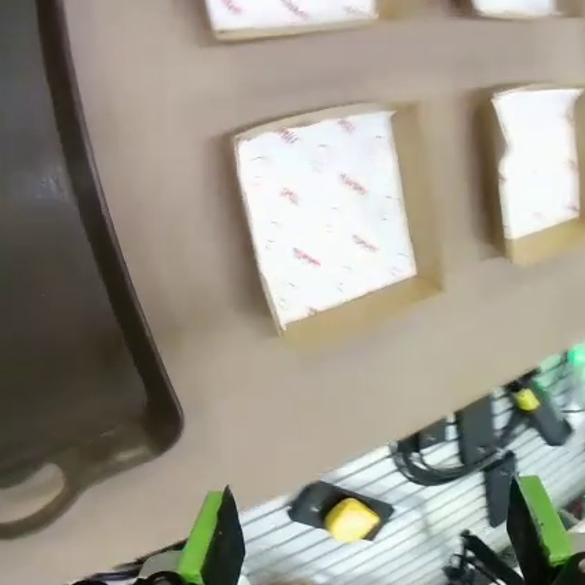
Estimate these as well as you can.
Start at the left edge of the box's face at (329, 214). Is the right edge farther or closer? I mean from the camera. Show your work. Normal (right, down, forward): [0.35, 0.25, -0.90]
Result: farther
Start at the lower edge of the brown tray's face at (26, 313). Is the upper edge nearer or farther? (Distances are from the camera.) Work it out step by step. Normal (right, down, forward): [0.32, 0.27, -0.91]
Result: nearer
